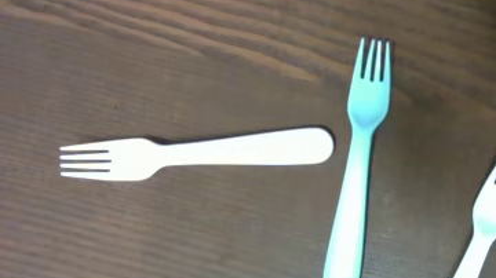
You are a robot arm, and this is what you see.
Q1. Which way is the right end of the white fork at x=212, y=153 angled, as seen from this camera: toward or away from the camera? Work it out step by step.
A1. Ends: right x=333, y=144; left x=59, y=165
Axis, left to right (right, down, forward): (0.93, -0.10, -0.36)
Result: Toward

